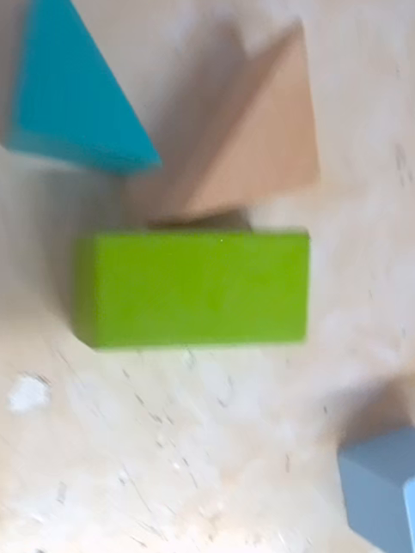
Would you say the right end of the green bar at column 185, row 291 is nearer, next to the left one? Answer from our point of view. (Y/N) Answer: N
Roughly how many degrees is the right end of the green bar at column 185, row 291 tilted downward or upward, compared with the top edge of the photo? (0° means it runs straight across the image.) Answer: upward by 2°
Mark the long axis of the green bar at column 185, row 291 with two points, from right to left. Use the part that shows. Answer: column 309, row 286 and column 73, row 296
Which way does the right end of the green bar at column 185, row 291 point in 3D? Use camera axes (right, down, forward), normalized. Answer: (0.90, -0.02, 0.43)
